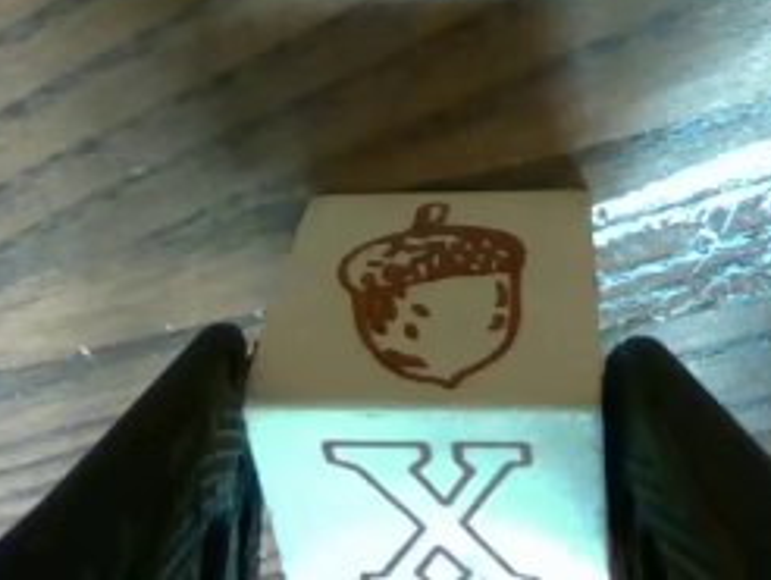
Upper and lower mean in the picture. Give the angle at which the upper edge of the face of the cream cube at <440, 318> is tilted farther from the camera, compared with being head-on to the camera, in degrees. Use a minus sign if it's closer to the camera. 43
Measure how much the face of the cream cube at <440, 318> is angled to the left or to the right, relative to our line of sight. to the left by 8 degrees
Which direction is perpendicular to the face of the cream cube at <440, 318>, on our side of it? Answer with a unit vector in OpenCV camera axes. (-0.13, -0.70, -0.70)
